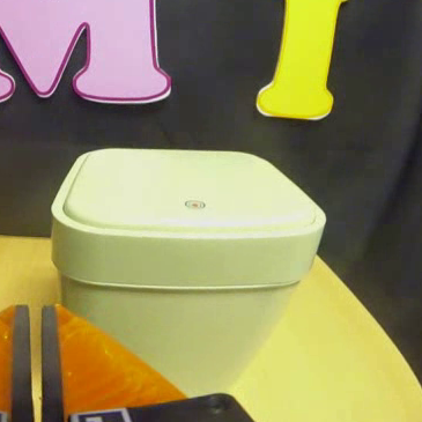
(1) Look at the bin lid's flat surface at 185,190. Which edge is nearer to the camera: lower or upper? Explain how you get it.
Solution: Normal (right, down, forward): (0.11, -0.90, -0.41)
Result: Lower
